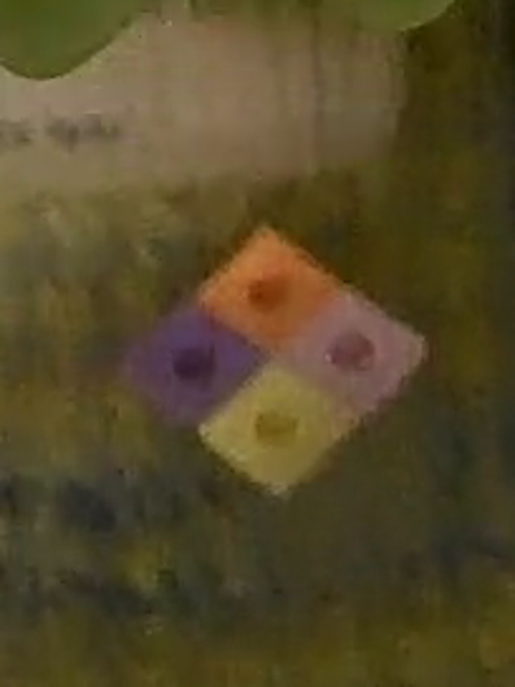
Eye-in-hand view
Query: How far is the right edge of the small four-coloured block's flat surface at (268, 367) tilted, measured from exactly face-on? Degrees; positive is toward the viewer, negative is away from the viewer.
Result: 3
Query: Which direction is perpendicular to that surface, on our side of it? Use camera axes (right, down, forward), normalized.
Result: (-0.05, -0.13, -0.99)
